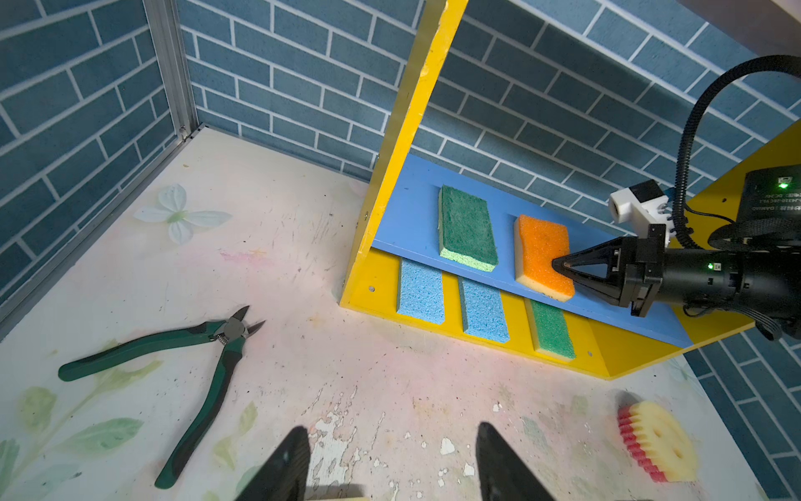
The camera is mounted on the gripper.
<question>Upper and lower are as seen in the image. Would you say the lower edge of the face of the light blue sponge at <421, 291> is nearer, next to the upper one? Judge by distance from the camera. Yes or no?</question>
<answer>Yes.</answer>
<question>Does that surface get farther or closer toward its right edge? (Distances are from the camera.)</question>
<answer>Farther.</answer>
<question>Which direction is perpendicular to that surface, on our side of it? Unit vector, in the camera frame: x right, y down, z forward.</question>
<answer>(0.33, -0.64, -0.69)</answer>
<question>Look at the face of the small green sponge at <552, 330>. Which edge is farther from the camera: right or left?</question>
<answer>Right.</answer>
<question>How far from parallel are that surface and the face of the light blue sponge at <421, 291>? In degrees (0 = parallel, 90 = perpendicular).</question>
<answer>1 degree.</answer>
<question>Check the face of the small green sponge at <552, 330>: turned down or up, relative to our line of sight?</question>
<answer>Up.</answer>
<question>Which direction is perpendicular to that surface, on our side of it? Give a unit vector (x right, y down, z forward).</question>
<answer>(0.32, -0.64, -0.70)</answer>
